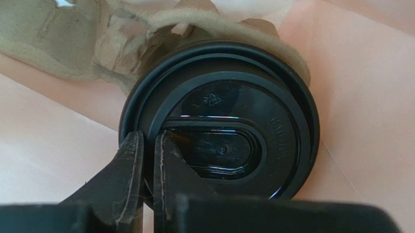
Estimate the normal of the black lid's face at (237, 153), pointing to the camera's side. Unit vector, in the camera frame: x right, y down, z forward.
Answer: x=0.13, y=0.26, z=-0.96
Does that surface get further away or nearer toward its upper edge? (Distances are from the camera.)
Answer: nearer
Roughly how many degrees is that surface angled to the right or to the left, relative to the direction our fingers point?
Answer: 2° left
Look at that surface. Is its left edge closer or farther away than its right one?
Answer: closer
